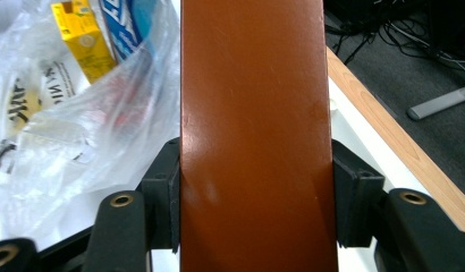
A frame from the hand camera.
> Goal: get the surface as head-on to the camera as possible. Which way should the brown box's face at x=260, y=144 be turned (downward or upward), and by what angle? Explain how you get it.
Normal (right, down, forward): x=0.04, y=-0.09, z=-0.99
Result: Turn it 3 deg down.
